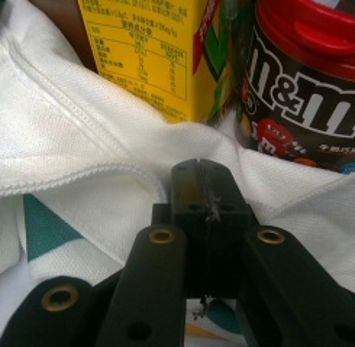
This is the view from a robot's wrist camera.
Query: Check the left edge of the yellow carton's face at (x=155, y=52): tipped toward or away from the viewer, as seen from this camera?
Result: Away.
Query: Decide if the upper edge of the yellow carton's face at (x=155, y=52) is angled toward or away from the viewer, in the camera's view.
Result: Toward.
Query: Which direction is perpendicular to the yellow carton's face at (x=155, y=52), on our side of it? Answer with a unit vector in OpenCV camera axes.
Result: x=-0.47, y=0.71, z=-0.52
